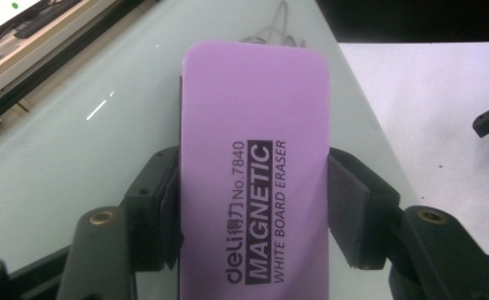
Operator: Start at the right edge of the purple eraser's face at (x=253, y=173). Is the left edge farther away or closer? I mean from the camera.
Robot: closer
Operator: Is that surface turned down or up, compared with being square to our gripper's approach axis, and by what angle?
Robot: up by 23 deg
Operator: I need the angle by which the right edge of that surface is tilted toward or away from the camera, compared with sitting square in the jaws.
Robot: away by 7 deg
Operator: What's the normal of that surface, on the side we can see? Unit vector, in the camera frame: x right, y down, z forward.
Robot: x=0.19, y=-0.09, z=-0.98
